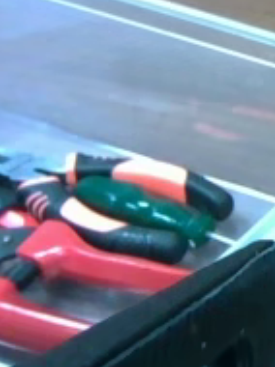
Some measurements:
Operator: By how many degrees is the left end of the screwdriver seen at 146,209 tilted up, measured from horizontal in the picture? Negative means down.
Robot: 19
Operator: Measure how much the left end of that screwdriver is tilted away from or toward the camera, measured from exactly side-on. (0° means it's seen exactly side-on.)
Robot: away by 35 degrees
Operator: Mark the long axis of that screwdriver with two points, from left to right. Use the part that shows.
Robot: 76,185 and 211,231
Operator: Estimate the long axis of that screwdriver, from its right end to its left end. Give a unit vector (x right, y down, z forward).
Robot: x=-0.73, y=-0.34, z=0.59
